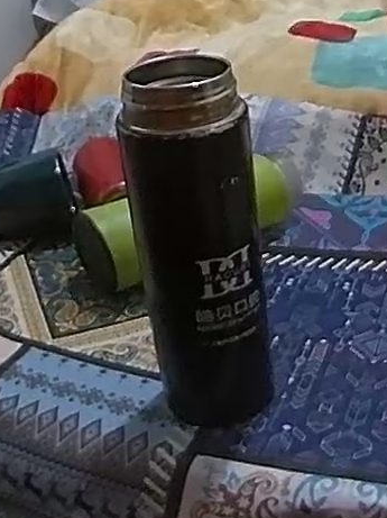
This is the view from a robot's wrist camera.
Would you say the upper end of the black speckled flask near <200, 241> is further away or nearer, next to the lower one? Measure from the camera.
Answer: nearer
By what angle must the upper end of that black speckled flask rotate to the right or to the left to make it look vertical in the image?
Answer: turn it 6° right
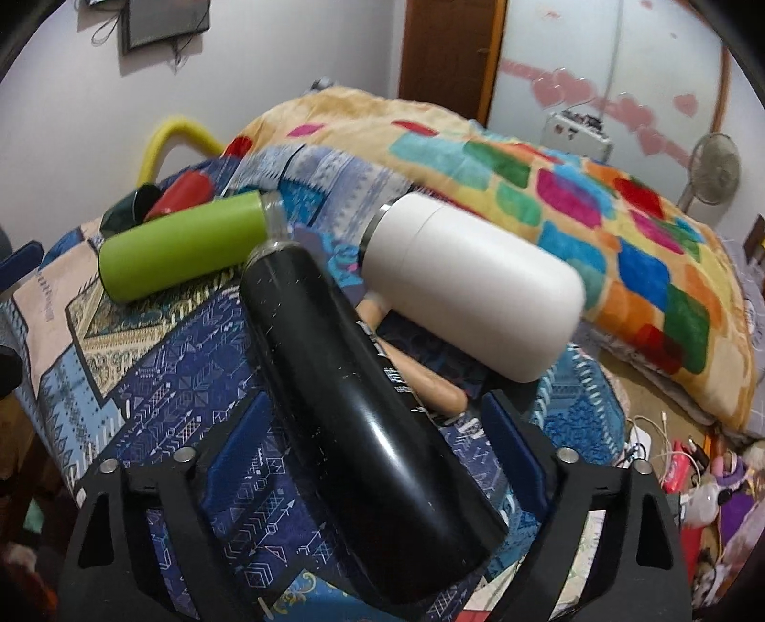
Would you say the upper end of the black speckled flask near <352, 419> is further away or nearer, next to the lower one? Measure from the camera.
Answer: further away
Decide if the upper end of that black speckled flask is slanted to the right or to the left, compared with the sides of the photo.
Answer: left
